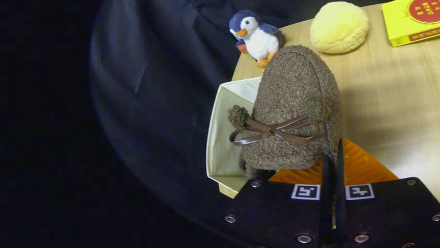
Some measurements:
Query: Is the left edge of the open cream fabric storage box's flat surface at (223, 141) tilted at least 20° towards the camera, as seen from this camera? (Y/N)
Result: Y
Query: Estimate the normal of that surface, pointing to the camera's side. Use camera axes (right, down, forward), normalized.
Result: x=0.53, y=0.07, z=-0.85
